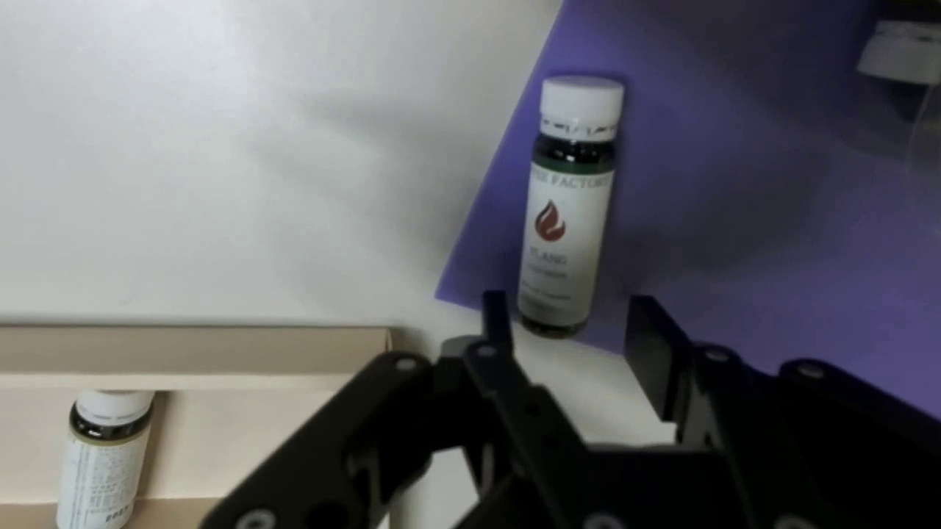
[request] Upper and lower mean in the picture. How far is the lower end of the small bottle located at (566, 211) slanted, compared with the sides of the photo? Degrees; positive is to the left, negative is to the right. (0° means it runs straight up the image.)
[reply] 6
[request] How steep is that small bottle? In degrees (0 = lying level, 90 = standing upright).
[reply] 6°
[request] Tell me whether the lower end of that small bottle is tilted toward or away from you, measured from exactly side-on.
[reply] away
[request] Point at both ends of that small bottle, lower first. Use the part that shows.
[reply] (552, 337) and (582, 76)
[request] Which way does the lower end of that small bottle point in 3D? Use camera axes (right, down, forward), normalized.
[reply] x=-0.04, y=0.92, z=0.39
